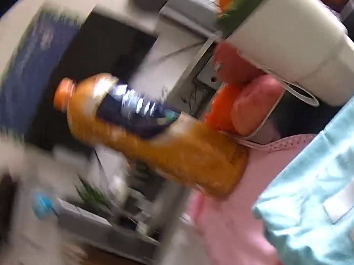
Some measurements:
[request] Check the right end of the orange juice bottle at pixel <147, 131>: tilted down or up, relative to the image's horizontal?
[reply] Down
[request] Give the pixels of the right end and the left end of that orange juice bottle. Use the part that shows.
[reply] <239, 179> and <57, 88>
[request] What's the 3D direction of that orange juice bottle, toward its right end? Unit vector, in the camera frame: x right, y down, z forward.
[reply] x=0.87, y=0.48, z=0.04
